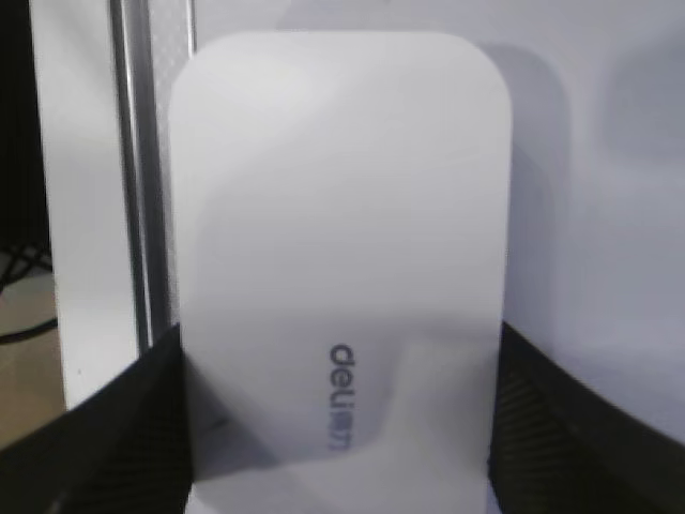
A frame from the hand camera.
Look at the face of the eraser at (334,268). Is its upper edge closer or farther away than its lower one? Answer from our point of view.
closer
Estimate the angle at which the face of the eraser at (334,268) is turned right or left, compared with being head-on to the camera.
left by 1 deg
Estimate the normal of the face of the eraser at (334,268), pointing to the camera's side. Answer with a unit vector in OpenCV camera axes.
[0.00, 0.26, -0.97]
